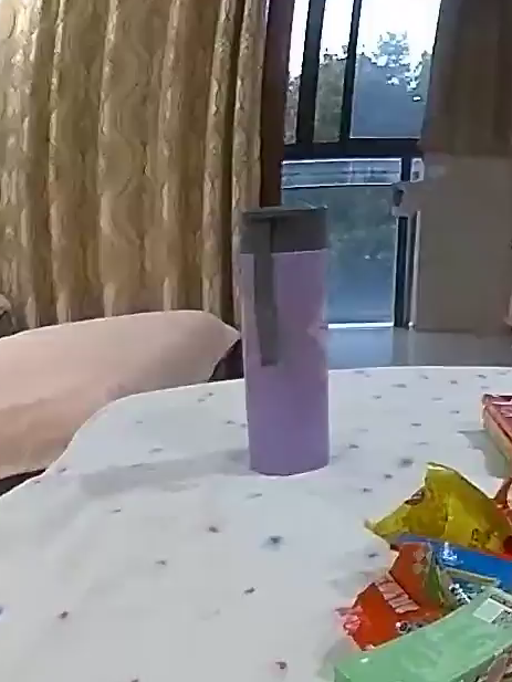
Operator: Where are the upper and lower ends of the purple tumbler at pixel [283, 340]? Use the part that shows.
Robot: [282, 206] and [291, 474]
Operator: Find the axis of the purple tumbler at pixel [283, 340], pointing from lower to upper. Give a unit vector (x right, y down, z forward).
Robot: x=-0.08, y=-0.98, z=-0.21
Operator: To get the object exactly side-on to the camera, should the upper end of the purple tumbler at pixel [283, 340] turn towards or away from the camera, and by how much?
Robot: turn it away from the camera by 12°
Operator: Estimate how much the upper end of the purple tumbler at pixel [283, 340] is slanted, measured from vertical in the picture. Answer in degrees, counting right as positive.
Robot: -2
